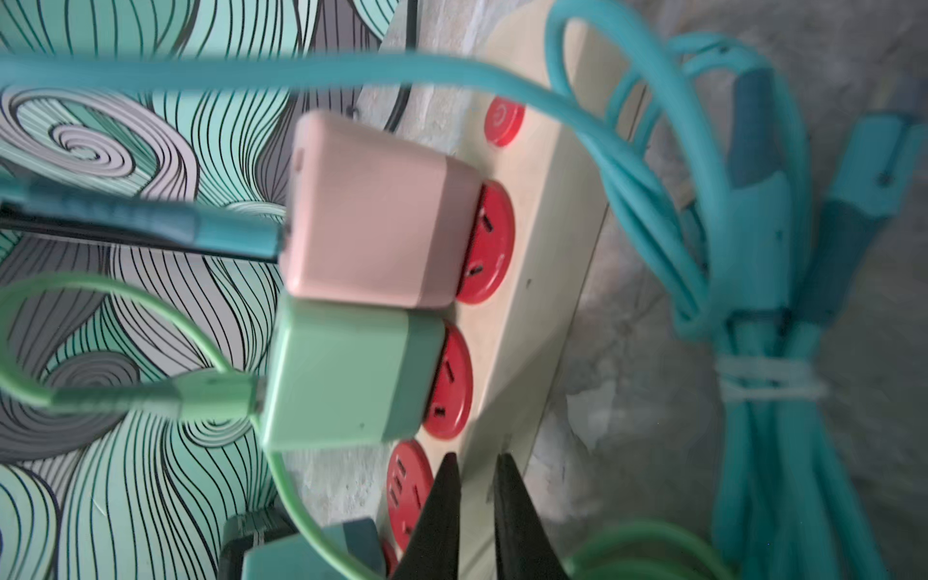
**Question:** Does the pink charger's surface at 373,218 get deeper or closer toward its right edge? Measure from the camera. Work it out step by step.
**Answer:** Normal (right, down, forward): x=0.44, y=0.29, z=-0.85
Result: deeper

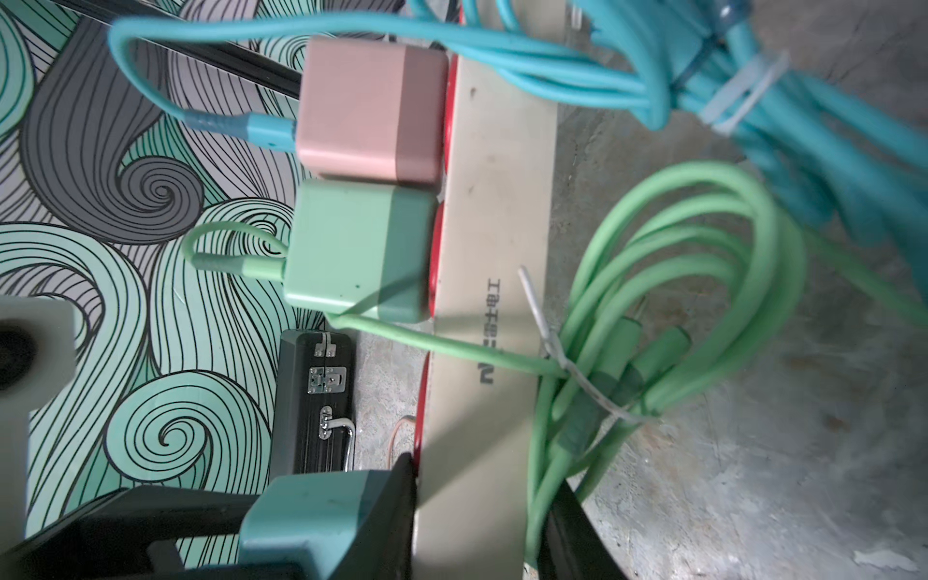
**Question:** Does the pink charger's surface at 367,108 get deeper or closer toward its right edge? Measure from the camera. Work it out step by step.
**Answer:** Normal (right, down, forward): x=-0.11, y=0.03, z=-0.99
Result: closer

